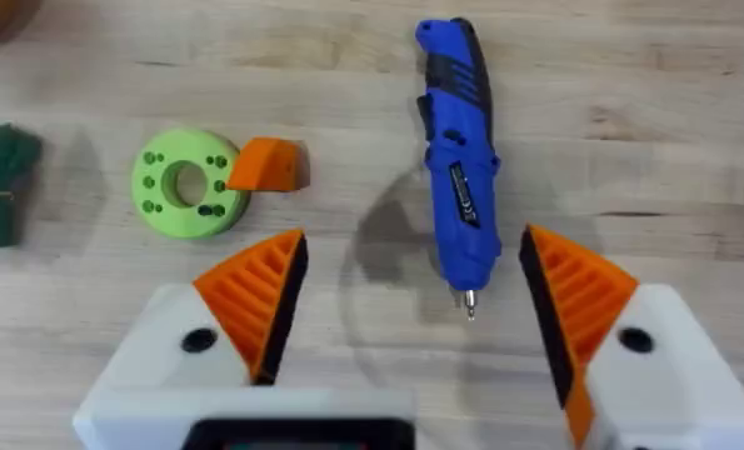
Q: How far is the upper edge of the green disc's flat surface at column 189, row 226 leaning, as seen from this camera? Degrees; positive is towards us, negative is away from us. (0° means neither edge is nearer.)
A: 4
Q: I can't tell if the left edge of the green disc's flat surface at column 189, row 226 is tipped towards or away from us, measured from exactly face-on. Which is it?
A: Away
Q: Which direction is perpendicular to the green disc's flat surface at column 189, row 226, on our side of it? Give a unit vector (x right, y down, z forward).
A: [-0.13, 0.06, -0.99]
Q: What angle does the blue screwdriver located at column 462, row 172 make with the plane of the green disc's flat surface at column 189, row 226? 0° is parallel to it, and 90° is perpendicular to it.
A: 2°
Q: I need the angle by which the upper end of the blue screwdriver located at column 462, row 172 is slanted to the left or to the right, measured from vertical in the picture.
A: Left by 3°
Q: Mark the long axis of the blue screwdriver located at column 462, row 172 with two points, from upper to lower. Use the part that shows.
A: column 455, row 16 and column 470, row 319
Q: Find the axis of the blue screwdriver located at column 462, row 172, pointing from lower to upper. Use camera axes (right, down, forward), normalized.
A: [-0.05, -1.00, -0.01]
